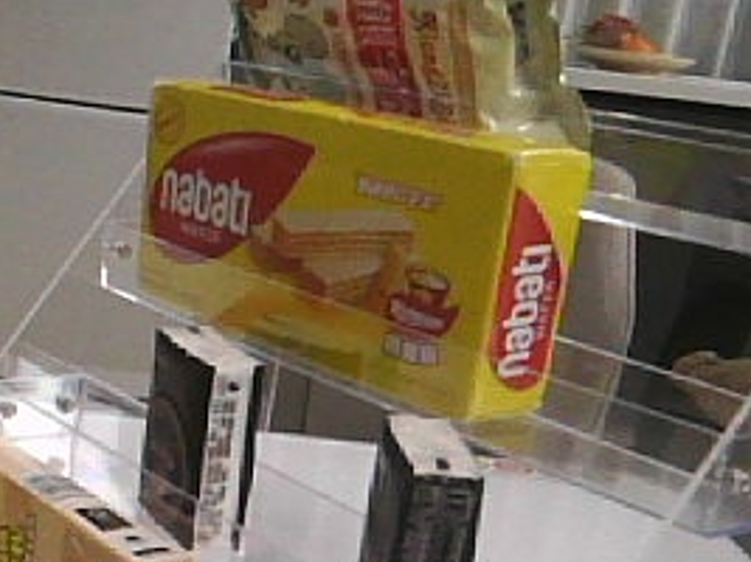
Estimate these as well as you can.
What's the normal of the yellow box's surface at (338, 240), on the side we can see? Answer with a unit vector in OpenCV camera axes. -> x=-0.70, y=0.06, z=-0.71
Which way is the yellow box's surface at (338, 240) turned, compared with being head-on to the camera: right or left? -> left
